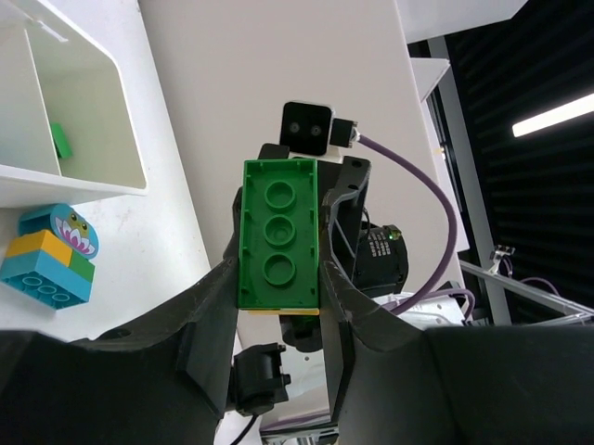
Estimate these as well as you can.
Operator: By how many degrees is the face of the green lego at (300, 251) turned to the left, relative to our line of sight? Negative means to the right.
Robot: 3
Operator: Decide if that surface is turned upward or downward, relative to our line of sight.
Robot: upward
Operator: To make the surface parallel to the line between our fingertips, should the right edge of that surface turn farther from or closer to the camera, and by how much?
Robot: turn it 3 degrees farther from the camera
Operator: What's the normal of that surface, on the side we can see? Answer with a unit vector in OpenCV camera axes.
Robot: [-0.06, -0.48, -0.88]
